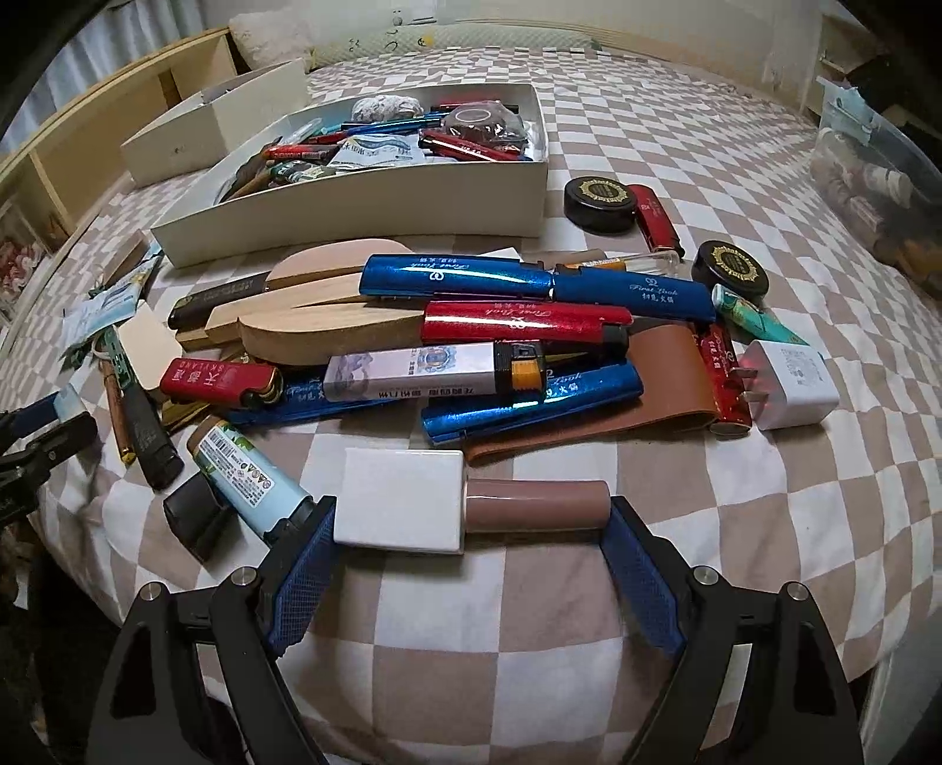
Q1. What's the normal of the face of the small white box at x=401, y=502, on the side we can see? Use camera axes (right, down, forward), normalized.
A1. [-0.06, -0.53, -0.85]

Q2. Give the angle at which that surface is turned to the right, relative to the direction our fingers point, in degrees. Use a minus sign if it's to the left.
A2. -4

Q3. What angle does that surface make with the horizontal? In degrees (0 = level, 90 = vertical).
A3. 2°

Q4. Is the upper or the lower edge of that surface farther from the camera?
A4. the upper edge

